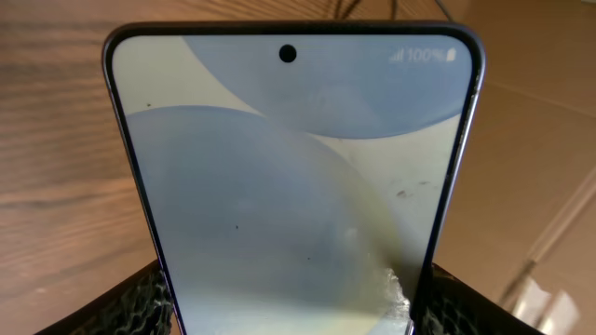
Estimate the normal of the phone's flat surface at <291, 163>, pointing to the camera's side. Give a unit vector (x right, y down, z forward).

[-0.05, 0.46, -0.88]

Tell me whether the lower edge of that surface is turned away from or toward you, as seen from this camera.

Away.

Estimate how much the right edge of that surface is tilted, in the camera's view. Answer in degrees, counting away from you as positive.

-4

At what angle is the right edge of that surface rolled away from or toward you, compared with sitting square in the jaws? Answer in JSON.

{"direction": "toward", "degrees": 2}

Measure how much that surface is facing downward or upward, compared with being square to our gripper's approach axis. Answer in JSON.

{"direction": "down", "degrees": 2}

